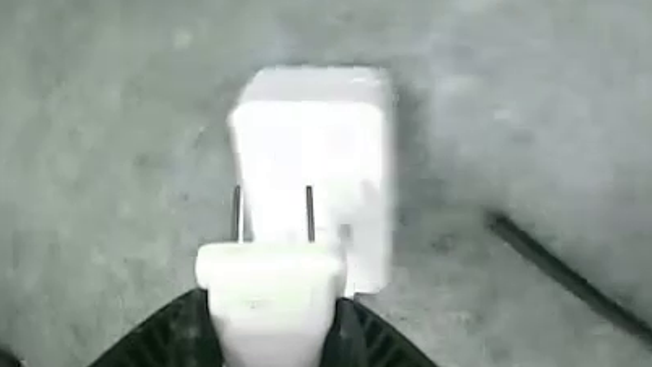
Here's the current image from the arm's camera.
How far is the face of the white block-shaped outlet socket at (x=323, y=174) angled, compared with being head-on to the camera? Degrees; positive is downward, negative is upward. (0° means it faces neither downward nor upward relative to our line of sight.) 29
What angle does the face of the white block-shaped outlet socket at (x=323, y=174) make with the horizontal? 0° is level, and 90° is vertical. 6 deg.
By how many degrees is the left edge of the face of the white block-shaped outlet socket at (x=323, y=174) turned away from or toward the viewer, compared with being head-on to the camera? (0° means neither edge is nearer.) 5 deg away.
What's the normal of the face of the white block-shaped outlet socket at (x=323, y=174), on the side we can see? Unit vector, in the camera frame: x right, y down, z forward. [-0.07, 0.49, -0.87]
